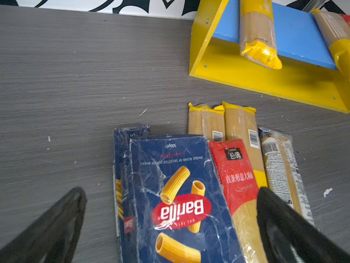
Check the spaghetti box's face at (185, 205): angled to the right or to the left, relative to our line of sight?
To the right
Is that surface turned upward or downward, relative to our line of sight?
Upward
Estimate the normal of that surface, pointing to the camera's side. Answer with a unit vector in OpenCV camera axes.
(0.29, -0.46, -0.84)
